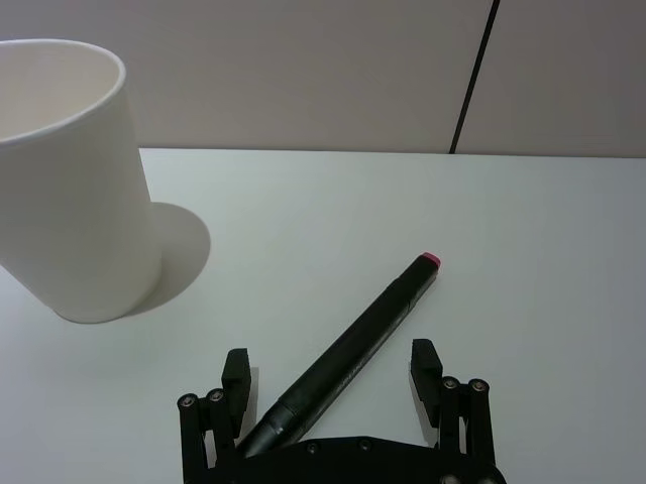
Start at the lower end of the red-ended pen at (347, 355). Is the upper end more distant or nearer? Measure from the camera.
More distant

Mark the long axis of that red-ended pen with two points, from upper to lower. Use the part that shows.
(435, 256) and (249, 463)

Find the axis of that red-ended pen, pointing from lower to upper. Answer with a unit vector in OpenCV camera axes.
x=0.64, y=-0.52, z=0.56

